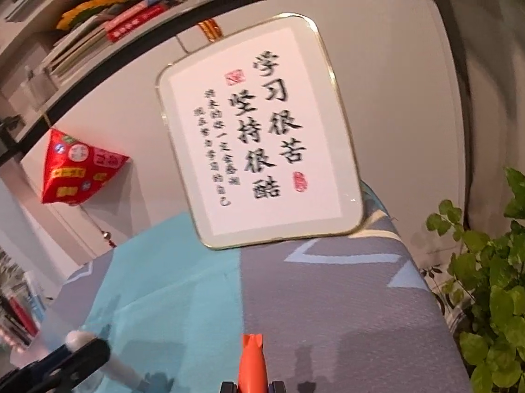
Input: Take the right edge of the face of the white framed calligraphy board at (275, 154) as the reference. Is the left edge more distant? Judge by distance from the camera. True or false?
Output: True.
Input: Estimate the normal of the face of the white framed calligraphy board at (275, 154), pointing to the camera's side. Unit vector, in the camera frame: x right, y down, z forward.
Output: (-0.38, 0.14, -0.92)
